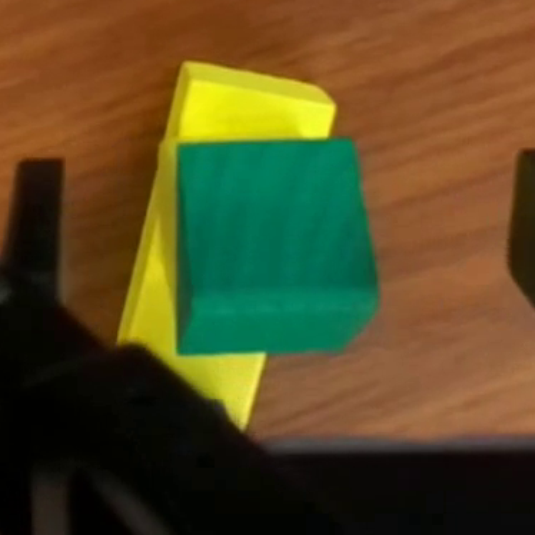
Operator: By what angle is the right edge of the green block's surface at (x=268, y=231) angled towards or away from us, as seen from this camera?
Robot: away from us by 7 degrees
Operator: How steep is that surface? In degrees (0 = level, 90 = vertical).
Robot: 51 degrees
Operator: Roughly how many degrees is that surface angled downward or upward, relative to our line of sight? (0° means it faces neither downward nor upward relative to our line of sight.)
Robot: upward by 28 degrees
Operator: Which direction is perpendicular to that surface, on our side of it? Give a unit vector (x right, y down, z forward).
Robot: (0.11, -0.44, -0.89)
